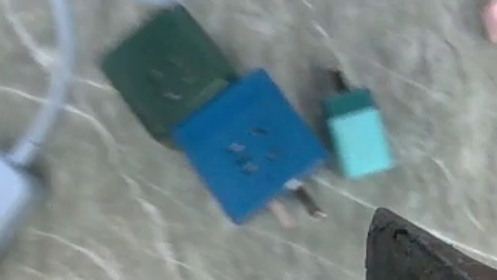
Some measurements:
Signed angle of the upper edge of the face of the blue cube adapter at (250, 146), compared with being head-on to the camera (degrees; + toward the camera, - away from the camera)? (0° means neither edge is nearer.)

-8

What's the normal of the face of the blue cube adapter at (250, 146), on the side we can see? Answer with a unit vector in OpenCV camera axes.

x=-0.10, y=-0.15, z=-0.98

